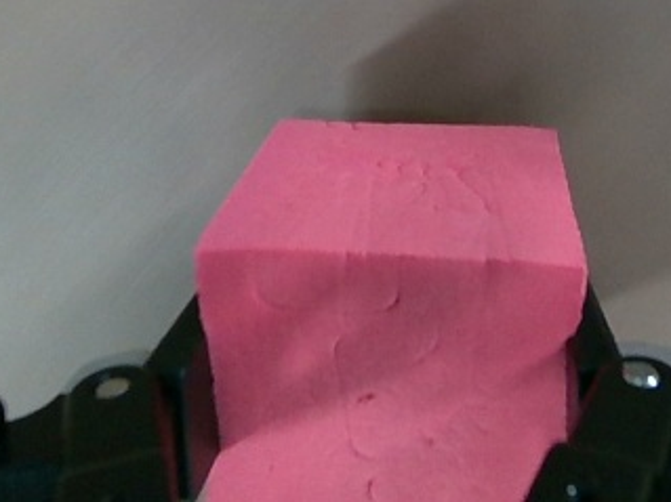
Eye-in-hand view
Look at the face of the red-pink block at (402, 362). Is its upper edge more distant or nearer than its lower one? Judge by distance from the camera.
Nearer.
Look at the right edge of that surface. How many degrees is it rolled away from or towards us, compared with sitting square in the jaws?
Towards by 2°.
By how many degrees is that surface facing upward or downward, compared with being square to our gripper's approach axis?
Down by 3°.
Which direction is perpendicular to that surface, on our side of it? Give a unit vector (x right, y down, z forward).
x=-0.15, y=0.45, z=-0.88
